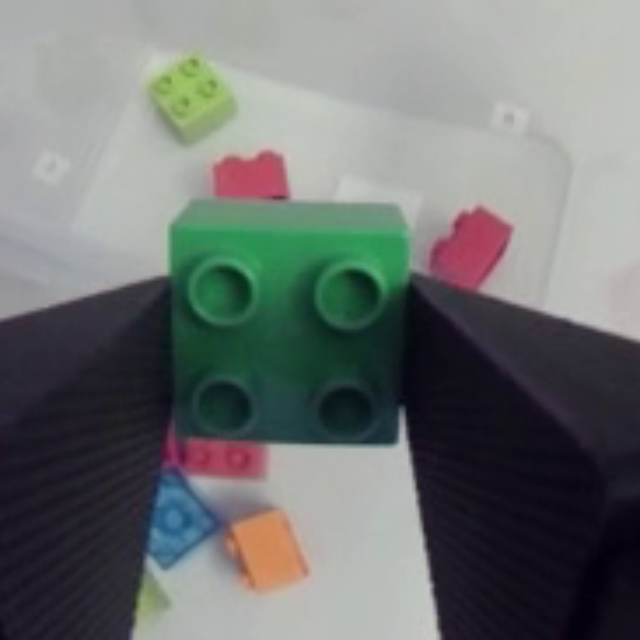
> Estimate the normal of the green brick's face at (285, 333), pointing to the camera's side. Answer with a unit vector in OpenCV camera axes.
(0.00, 0.35, -0.94)
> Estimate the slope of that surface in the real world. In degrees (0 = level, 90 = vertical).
34°
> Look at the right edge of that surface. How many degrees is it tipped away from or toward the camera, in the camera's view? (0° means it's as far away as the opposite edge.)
2° toward
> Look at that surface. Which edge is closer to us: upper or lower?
upper
